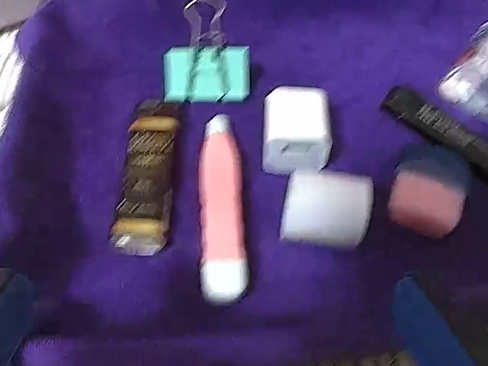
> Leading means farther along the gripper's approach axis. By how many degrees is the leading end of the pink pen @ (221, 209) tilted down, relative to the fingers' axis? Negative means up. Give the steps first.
Ends: upper (218, 115); lower (224, 304)
Axis, lower to upper (right, down, forward): x=-0.06, y=-0.84, z=0.53
Fingers: x=-0.08, y=-0.34, z=0.94
Result: -38
